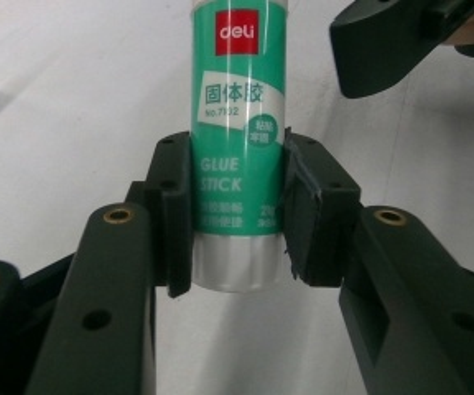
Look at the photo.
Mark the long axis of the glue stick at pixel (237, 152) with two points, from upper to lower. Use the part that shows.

(238, 0) and (235, 291)

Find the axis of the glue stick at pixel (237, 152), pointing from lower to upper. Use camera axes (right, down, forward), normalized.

[0.01, -1.00, -0.08]

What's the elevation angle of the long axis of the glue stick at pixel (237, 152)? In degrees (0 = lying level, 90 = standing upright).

40 degrees

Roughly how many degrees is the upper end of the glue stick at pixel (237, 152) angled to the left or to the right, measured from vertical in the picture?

0 degrees

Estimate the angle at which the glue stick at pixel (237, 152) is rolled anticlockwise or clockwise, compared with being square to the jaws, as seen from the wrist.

0 degrees

